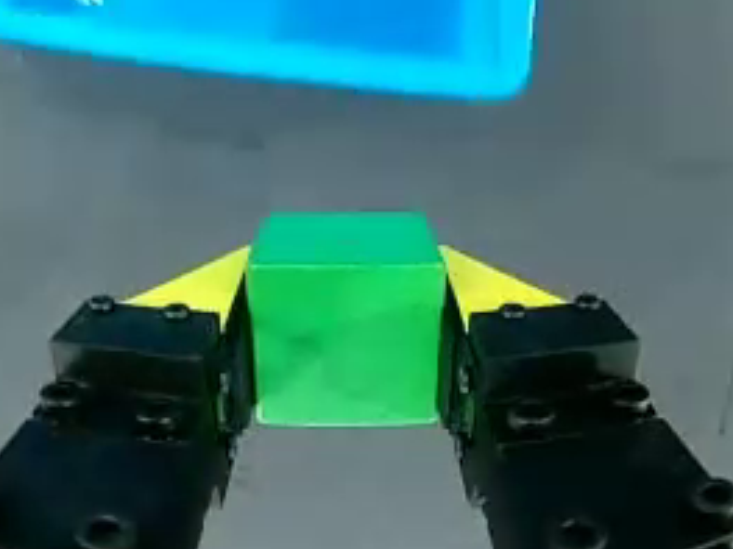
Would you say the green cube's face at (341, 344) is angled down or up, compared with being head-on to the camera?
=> Down
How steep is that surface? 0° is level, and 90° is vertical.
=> 6°
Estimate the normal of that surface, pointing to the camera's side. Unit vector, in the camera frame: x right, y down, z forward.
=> [0.02, 0.34, -0.94]
